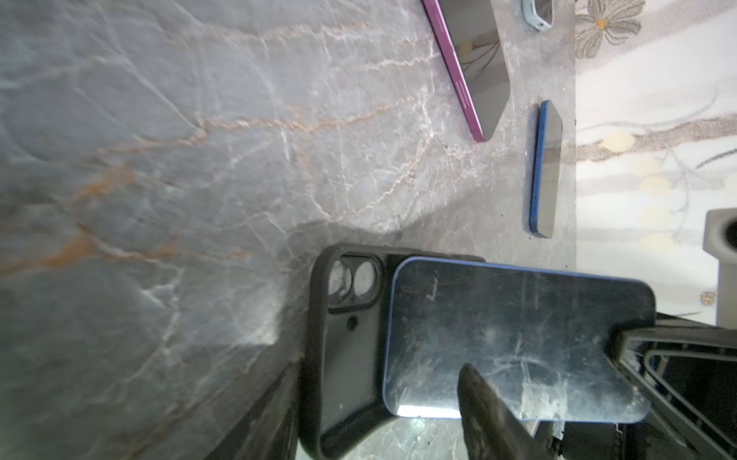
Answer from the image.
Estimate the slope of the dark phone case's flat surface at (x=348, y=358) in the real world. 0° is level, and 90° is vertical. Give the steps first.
Normal (right, down, forward): x=0.69, y=0.03, z=-0.72
Up: x=0.67, y=0.04, z=-0.75
Result: 2°.

